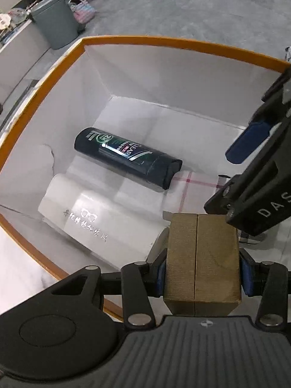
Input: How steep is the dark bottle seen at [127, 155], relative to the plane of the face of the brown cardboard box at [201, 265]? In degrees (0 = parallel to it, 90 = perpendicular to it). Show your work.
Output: Ends: right [177, 176]; left [76, 135]
Axis, left to right (right, down, forward): x=0.85, y=0.39, z=-0.37
Other normal: x=-0.21, y=-0.58, z=-0.78
Result: 7°
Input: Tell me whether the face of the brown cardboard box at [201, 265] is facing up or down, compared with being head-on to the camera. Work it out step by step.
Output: Normal (right, down, forward): x=-0.21, y=-0.58, z=-0.78
Result: Up
